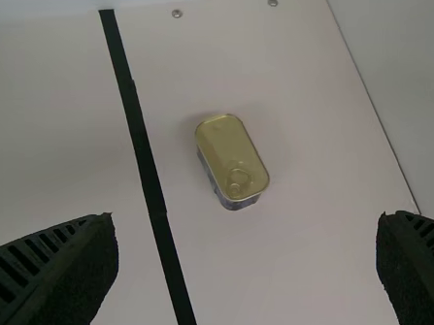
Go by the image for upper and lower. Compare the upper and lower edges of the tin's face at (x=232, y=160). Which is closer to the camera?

the lower edge

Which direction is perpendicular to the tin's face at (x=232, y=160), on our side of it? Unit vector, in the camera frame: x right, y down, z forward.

x=0.03, y=-0.37, z=-0.93

